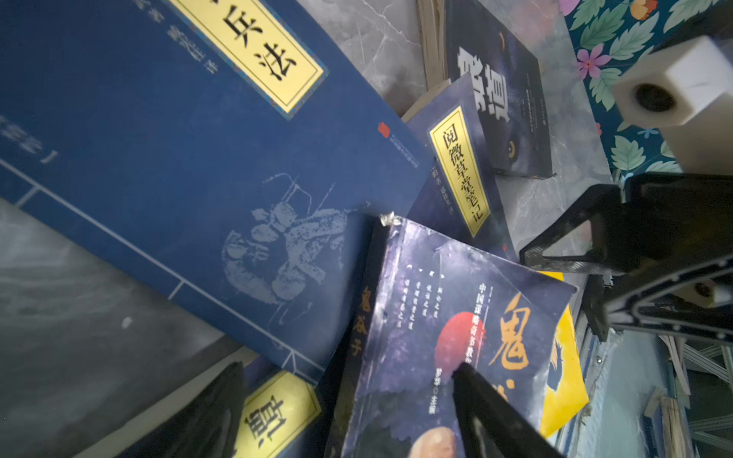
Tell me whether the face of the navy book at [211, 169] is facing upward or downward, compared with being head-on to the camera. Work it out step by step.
Normal (right, down, forward): x=0.45, y=-0.12, z=-0.88
Result: Up.
